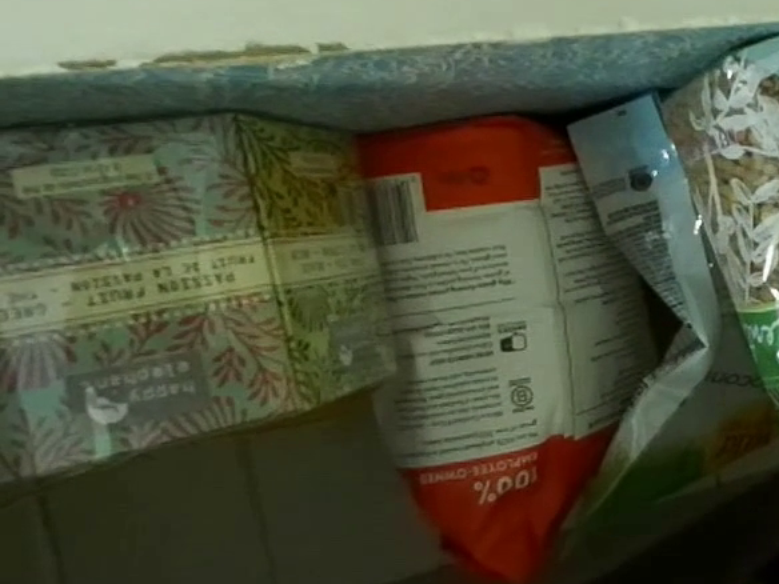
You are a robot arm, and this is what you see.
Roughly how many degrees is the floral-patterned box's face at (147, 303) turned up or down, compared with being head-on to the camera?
up by 1°
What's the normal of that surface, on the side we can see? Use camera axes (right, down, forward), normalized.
x=0.15, y=-0.02, z=-0.99
